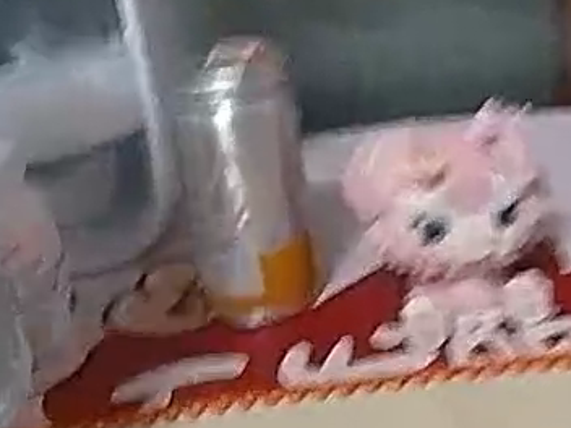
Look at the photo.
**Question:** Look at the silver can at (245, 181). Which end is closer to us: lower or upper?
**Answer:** Upper

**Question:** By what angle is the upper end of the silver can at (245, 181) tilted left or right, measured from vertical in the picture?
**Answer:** Left by 5°

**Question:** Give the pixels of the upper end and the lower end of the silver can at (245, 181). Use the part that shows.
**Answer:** (232, 37) and (260, 325)

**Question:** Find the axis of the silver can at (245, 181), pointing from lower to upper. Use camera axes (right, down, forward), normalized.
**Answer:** (-0.08, -0.93, -0.36)

